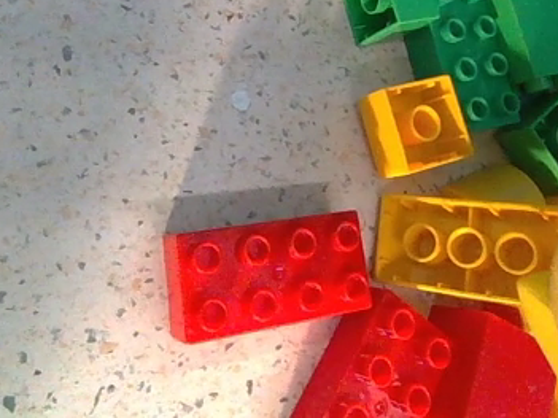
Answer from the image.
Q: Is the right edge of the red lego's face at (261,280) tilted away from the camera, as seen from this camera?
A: Yep.
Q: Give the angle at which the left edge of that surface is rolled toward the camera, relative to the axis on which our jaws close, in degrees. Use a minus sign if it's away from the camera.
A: 22
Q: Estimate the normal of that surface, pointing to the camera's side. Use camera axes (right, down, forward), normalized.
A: [0.40, -0.02, -0.92]
